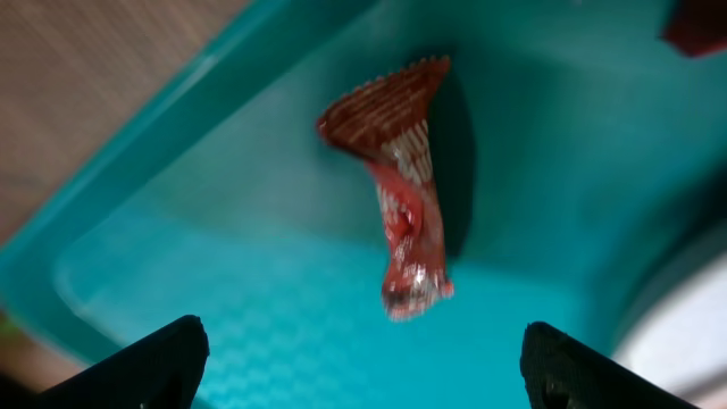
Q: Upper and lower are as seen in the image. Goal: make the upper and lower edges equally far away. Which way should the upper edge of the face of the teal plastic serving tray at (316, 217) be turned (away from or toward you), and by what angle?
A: turn it away from me by 37°
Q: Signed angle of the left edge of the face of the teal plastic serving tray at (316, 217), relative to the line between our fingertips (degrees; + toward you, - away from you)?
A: -10
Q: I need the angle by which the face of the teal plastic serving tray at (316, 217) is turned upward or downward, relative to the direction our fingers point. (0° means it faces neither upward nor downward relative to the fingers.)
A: down by 9°
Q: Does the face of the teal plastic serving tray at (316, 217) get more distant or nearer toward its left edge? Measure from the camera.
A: more distant
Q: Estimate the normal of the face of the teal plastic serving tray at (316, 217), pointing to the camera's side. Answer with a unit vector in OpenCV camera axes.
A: [-0.18, 0.56, -0.81]
